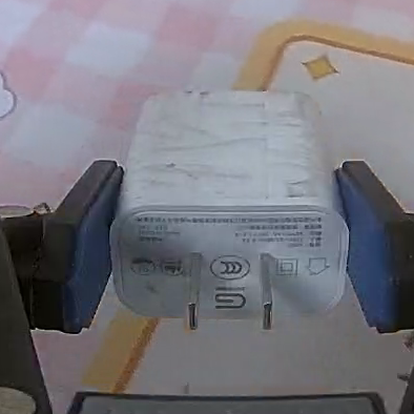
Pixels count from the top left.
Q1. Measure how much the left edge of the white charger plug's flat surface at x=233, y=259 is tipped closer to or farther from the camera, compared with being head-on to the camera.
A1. Farther by 1 degree

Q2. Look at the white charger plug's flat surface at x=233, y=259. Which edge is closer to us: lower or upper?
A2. Upper

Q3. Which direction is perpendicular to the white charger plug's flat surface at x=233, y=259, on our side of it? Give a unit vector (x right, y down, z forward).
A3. (-0.04, 0.49, -0.87)

